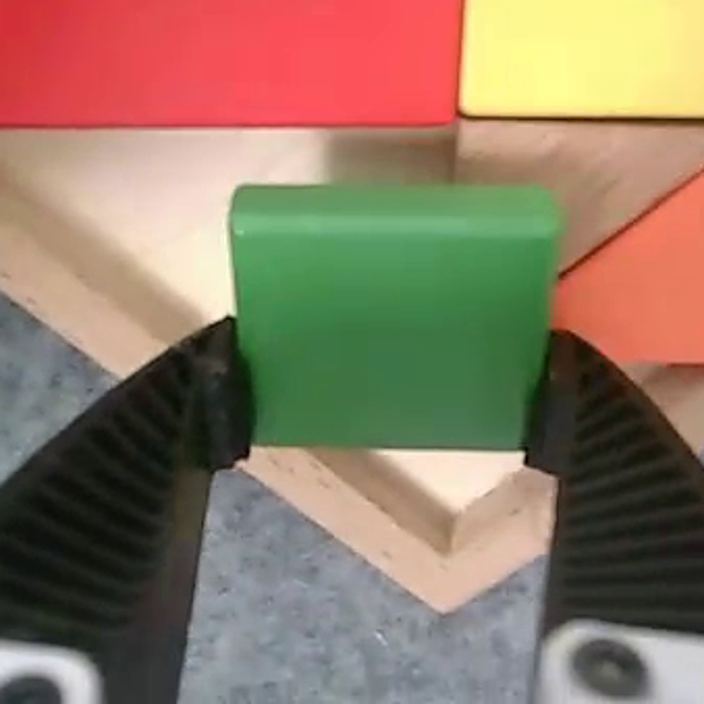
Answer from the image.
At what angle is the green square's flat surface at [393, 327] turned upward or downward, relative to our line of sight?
38 degrees downward
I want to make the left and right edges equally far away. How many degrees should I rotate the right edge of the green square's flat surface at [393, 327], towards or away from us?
turn it 4 degrees away from us
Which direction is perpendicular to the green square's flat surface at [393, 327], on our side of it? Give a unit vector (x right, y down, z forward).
(-0.09, 0.63, -0.77)
